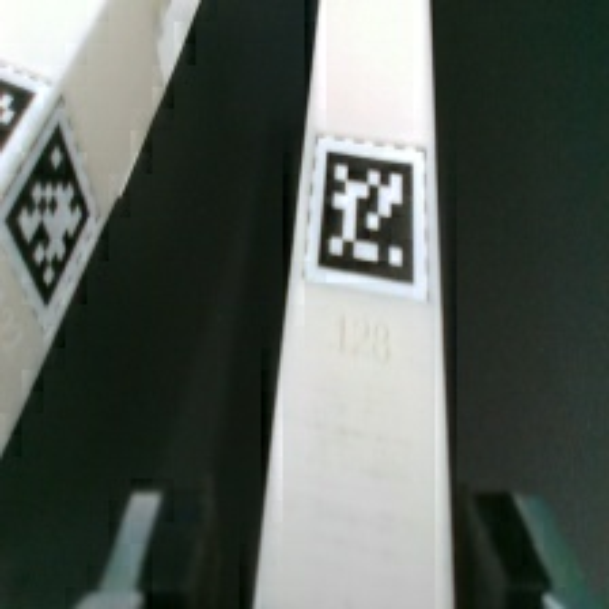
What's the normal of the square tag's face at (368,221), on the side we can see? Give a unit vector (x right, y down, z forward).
[0.00, -0.60, -0.80]
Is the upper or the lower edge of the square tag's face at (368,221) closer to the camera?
the lower edge
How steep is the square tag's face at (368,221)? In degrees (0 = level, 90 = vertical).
1 degree
